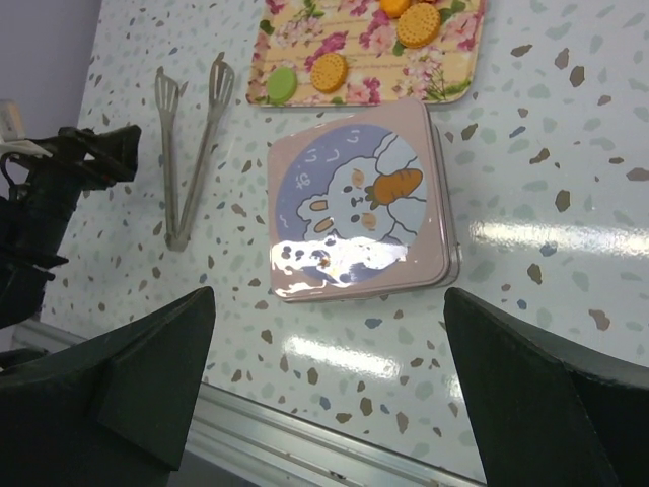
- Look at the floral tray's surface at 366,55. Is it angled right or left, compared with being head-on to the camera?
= Left.
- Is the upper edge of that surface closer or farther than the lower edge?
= Farther.
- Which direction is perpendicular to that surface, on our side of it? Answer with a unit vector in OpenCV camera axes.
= (-0.47, -0.12, -0.87)
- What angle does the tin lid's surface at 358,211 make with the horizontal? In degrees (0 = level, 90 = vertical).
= 3°.
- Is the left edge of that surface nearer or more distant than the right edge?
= More distant.
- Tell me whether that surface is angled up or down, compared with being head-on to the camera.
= Up.
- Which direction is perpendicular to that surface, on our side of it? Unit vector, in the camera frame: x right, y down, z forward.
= (-0.46, -0.18, -0.87)
